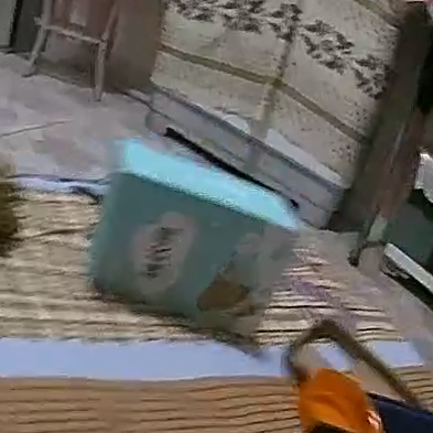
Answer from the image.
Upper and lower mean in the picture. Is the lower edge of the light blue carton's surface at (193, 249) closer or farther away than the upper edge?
farther away
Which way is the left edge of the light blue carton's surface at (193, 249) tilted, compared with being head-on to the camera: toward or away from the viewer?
toward the viewer
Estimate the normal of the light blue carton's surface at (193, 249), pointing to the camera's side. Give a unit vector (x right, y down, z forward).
(0.19, 0.37, -0.91)
